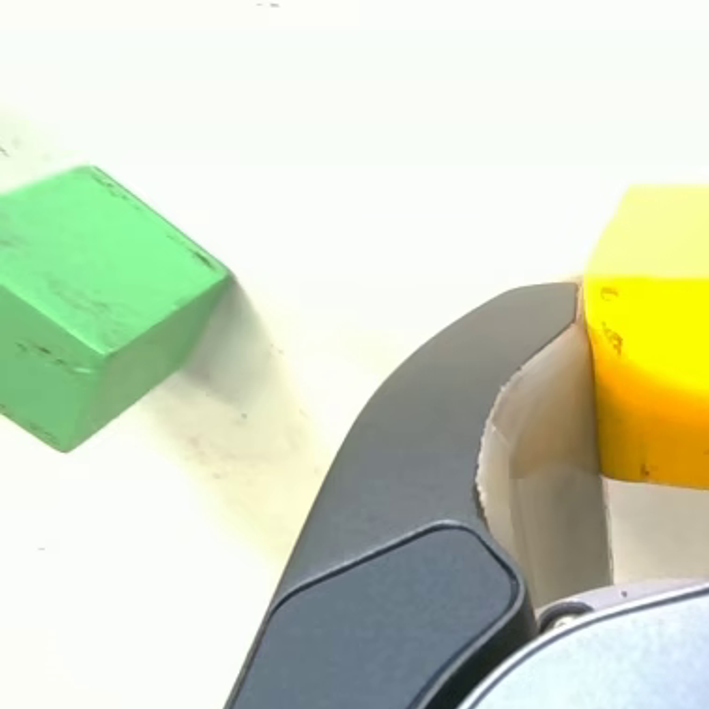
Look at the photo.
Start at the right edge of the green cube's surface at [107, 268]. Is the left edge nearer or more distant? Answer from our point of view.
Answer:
Nearer
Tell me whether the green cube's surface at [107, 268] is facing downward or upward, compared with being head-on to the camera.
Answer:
Up
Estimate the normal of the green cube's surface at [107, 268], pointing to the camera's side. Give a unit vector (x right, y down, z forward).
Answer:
[0.42, -0.56, -0.71]
